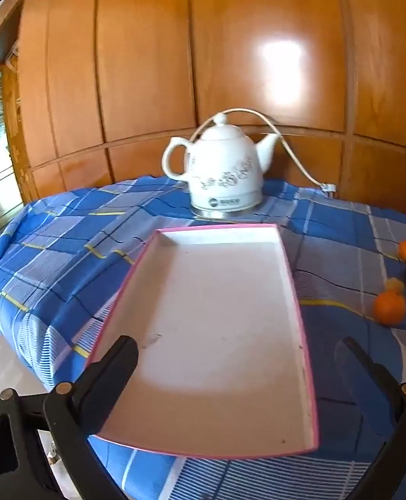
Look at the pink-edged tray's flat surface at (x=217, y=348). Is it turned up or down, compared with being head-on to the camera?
Up.
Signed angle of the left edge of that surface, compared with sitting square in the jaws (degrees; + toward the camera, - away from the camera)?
0
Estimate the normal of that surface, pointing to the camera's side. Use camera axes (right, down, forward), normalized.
[-0.08, -0.80, -0.59]
